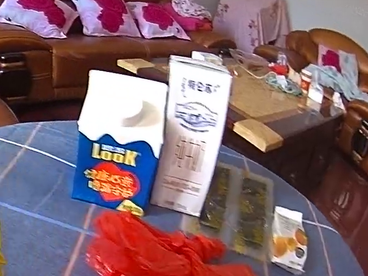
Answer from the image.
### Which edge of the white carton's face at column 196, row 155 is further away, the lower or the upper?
lower

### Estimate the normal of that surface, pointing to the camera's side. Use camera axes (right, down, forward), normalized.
x=0.02, y=0.36, z=-0.93

